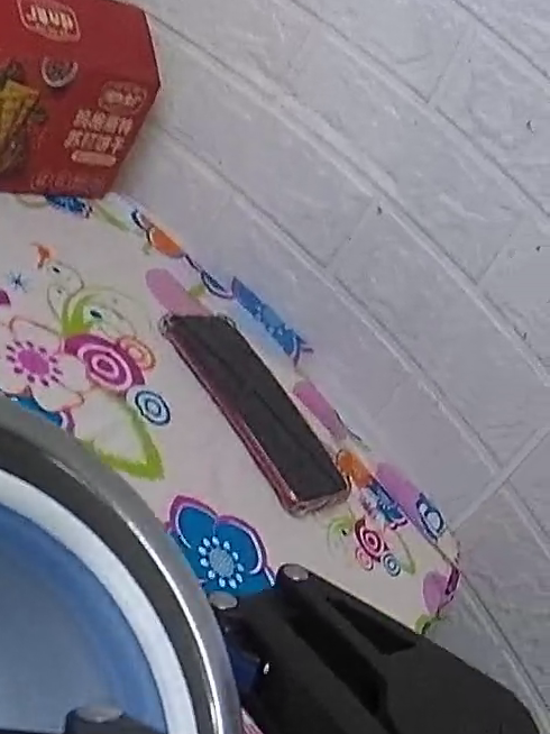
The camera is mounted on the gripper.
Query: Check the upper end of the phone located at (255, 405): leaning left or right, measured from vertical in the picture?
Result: left
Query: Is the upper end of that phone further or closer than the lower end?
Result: further
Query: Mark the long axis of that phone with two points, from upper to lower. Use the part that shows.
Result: (179, 304) and (325, 511)
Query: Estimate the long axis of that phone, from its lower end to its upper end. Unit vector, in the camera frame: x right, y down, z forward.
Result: x=-0.59, y=-0.72, z=0.37
